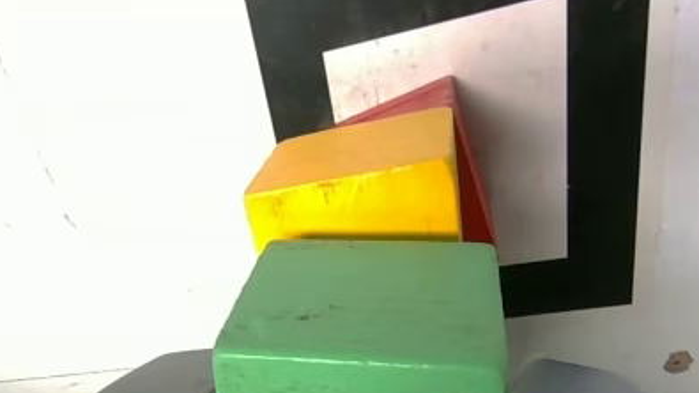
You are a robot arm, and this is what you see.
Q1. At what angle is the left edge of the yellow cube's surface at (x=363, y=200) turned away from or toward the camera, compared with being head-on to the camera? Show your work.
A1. Normal (right, down, forward): [-0.12, 0.26, -0.96]
Result: 6° away

